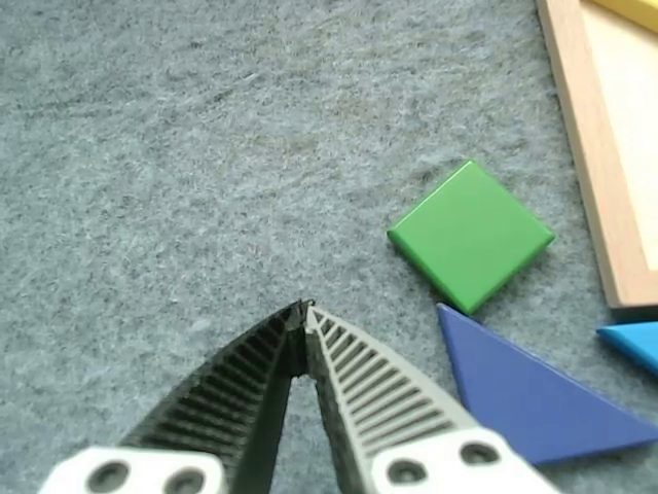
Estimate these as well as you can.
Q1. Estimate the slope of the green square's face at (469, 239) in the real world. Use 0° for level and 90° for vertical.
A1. 2°

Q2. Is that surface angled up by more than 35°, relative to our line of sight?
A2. No

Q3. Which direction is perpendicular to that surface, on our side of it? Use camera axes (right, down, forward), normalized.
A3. (-0.15, -0.23, -0.96)

